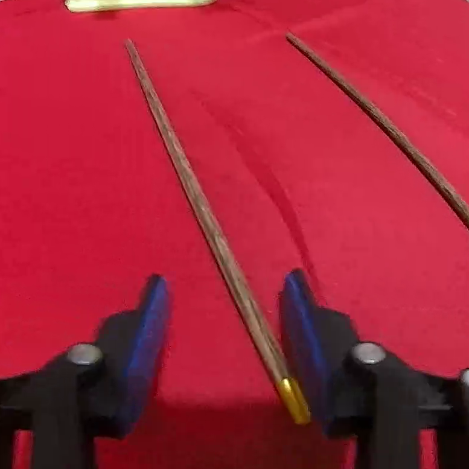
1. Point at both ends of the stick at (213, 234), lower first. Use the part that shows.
(305, 423) and (126, 40)
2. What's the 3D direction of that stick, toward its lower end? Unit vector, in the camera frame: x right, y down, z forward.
[0.39, 0.78, -0.49]
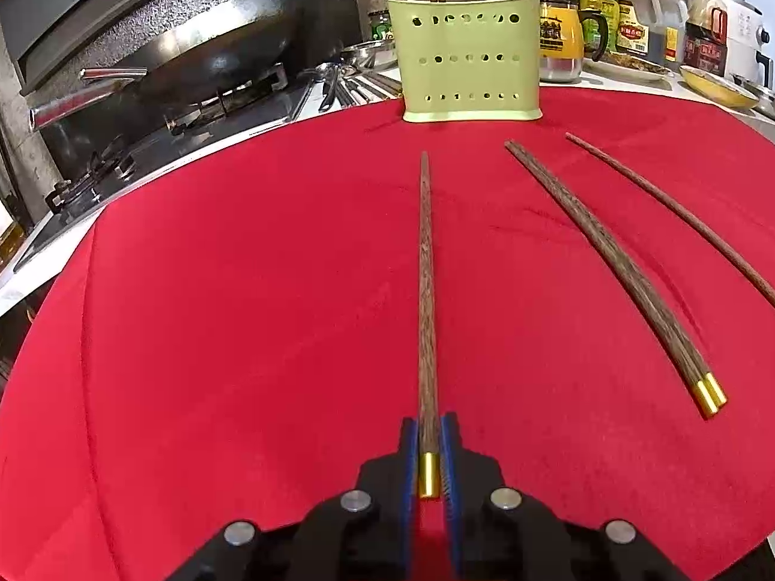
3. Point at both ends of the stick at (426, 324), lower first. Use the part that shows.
(429, 497) and (424, 152)
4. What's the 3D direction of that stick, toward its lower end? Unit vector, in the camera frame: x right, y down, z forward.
[-0.06, 0.70, -0.71]
